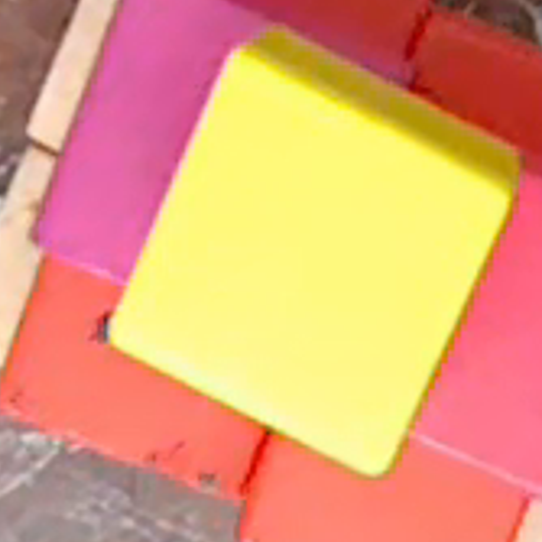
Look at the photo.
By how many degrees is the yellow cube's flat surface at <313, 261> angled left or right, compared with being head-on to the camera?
7 deg left

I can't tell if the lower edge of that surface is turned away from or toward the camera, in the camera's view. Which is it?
away

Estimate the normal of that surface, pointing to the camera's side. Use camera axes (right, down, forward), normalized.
[-0.13, 0.22, -0.97]

